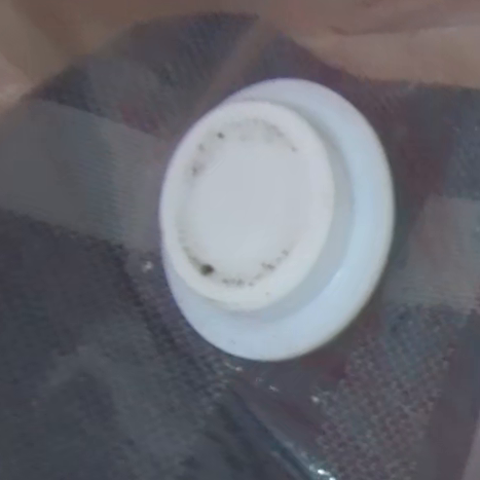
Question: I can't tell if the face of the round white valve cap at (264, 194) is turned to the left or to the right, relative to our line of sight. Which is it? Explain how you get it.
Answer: Normal (right, down, forward): (-0.62, -0.60, -0.51)
Result: left

